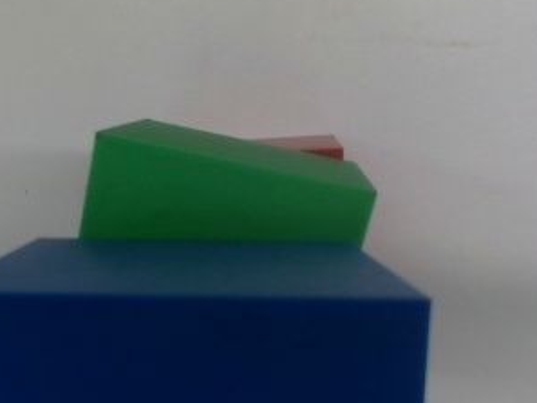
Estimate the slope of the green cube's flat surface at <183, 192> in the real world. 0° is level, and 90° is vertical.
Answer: 9°
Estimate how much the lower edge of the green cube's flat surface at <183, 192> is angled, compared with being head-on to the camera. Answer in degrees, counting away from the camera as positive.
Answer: 13
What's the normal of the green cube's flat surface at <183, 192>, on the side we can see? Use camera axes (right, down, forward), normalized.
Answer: [0.07, 0.23, -0.97]
